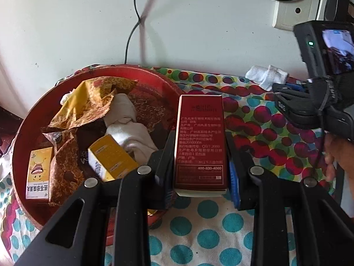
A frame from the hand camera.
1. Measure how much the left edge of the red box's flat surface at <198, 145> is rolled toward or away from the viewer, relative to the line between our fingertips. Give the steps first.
Normal (right, down, forward): [-0.12, -0.45, -0.89]
Line between the fingertips: [0.99, 0.02, -0.11]
Result: Away by 1 deg
